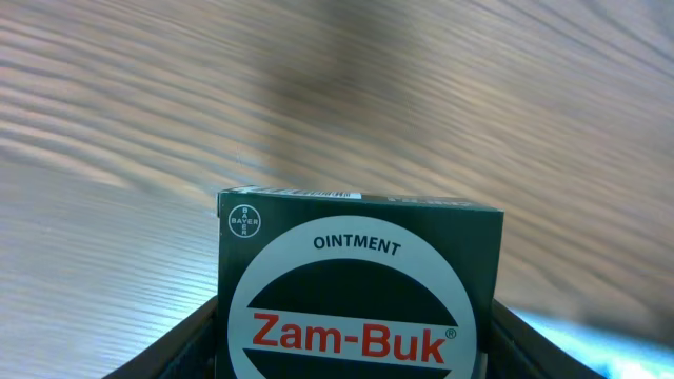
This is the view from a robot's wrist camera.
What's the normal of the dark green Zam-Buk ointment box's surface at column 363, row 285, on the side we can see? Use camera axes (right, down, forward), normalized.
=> [-0.06, 0.02, -1.00]
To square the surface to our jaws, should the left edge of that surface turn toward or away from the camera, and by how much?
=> turn it toward the camera by 3°
